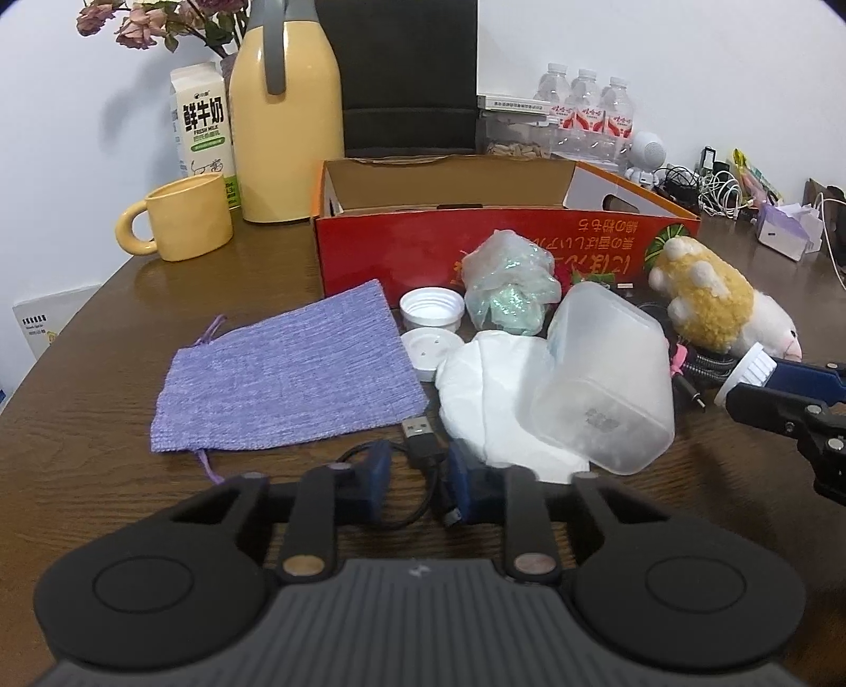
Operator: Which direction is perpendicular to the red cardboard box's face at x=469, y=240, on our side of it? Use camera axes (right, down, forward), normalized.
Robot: [0.21, 0.62, -0.76]
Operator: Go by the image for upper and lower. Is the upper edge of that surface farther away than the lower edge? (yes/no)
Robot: No
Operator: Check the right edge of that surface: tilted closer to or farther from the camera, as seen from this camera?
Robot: Farther from the camera
